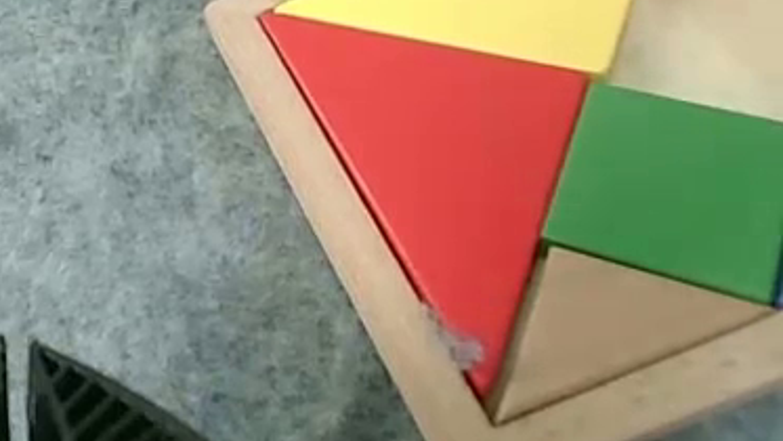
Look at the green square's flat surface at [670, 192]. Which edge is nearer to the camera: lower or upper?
lower
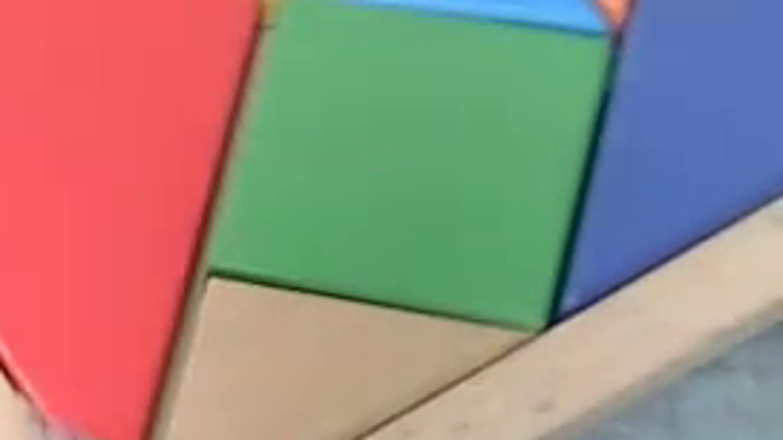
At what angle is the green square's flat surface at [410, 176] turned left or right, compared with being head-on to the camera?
right by 10 deg
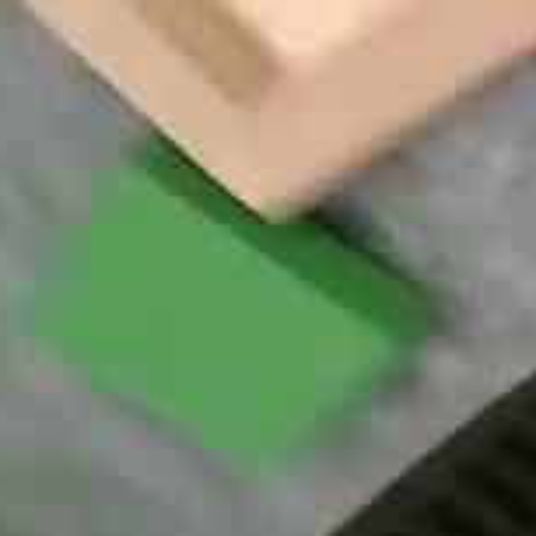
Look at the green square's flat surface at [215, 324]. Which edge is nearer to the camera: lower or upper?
upper
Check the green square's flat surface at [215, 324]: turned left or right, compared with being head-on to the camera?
left
